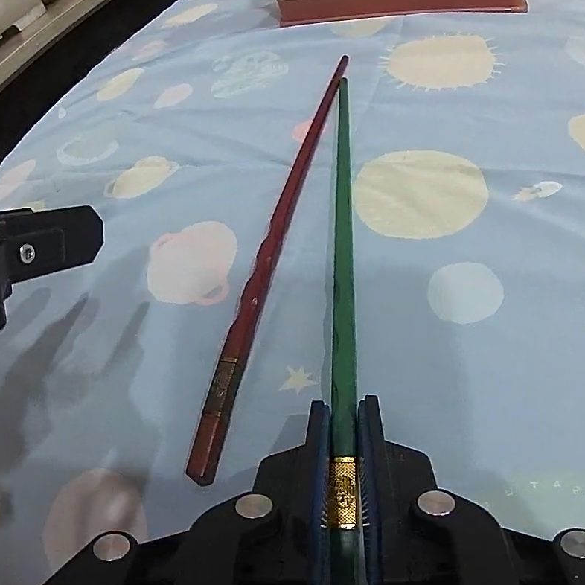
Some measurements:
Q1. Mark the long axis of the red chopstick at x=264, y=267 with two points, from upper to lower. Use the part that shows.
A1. x=345, y=55 and x=196, y=484

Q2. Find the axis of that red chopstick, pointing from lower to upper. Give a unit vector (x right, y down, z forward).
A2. [0.24, -0.82, 0.53]

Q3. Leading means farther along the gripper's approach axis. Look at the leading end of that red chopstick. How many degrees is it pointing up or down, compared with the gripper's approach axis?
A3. Up by 42°

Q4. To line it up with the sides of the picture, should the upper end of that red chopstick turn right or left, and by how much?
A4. Turn it left by 19°

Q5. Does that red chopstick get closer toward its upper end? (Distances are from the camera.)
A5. No

